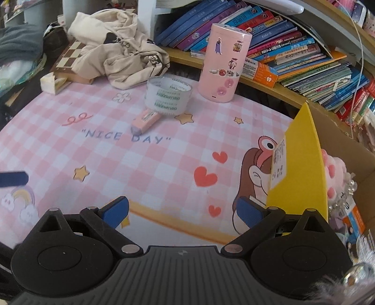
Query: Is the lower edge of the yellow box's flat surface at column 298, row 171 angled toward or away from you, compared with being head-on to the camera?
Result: Toward me.
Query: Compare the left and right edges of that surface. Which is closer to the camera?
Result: The right edge.
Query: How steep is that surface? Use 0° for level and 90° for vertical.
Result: 90 degrees.
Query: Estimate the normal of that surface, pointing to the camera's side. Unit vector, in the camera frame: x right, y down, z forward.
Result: [-0.91, -0.39, 0.15]
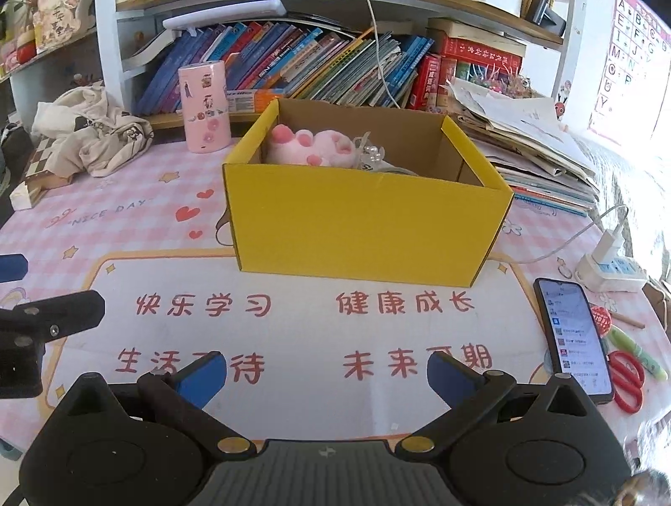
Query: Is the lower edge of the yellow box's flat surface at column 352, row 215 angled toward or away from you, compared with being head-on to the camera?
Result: Away from me.
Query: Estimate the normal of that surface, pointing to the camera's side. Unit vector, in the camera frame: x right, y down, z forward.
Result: [-0.04, 0.67, -0.74]
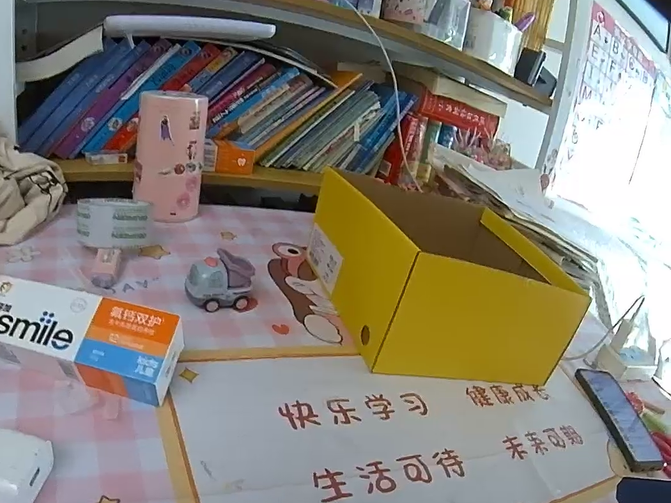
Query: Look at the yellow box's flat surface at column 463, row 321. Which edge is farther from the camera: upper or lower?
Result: The lower edge.
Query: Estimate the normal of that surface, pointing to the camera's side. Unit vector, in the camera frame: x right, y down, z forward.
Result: [0.33, 0.44, -0.83]
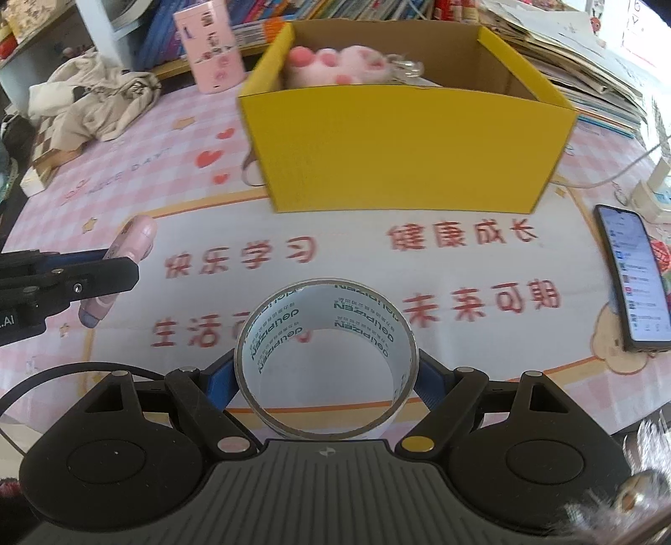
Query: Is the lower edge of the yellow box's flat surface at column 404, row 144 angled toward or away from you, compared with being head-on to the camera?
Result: Away from me.
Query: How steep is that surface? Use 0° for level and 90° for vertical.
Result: 90 degrees.
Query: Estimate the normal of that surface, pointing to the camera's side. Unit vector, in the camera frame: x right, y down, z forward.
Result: [-0.04, 0.87, -0.50]
